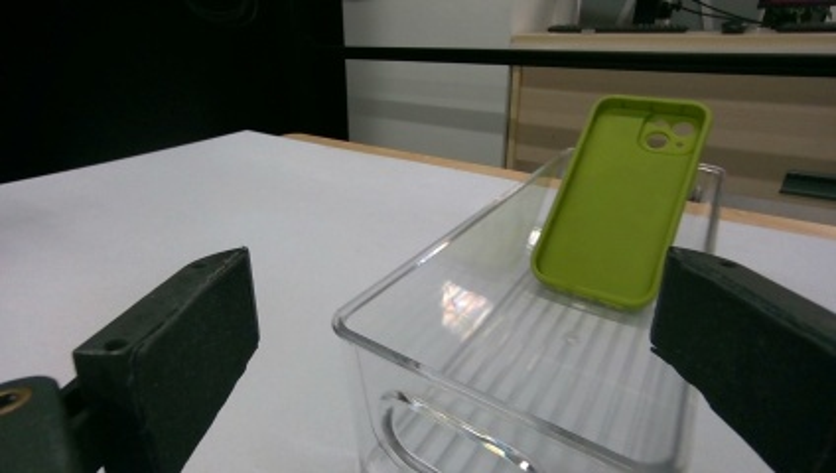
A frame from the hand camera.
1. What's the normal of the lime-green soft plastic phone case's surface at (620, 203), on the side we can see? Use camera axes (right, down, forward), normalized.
[-0.33, -0.45, -0.83]
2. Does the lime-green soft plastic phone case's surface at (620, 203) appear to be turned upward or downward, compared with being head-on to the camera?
Up
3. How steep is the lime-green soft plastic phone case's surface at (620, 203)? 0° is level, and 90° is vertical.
39 deg
